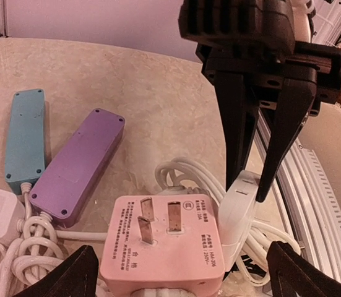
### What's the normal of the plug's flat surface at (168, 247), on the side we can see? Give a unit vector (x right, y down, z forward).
x=-0.02, y=-0.85, z=-0.53

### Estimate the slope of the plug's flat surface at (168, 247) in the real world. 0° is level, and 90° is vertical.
23°

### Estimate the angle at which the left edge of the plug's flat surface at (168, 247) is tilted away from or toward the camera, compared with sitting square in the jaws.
toward the camera by 1°

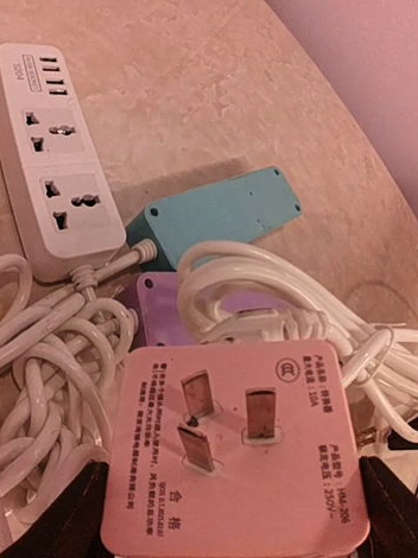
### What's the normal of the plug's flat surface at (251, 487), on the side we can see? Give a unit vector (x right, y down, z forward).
x=-0.07, y=-0.73, z=-0.68

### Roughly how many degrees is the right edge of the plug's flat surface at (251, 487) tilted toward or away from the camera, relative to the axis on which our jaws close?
toward the camera by 1°

